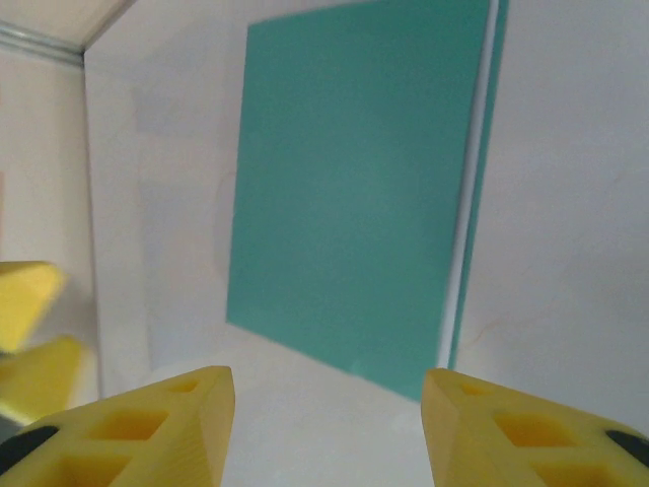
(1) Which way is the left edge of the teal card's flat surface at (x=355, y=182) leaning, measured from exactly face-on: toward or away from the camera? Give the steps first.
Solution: Normal (right, down, forward): [-0.65, 0.02, -0.76]
Result: Away
